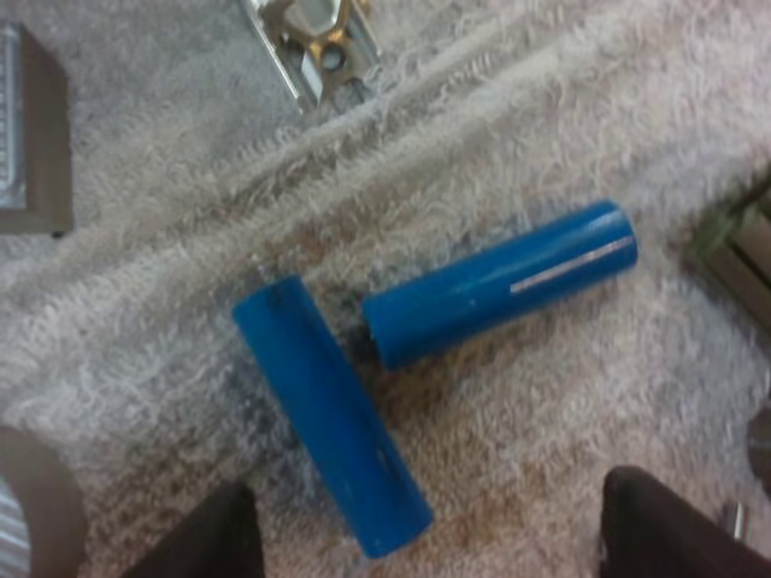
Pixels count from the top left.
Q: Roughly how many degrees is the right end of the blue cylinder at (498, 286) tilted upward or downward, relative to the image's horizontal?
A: 24° up
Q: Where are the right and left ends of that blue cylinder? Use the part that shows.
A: (631, 227) and (373, 341)
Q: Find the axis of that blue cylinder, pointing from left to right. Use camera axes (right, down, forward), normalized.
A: [0.91, -0.40, 0.06]
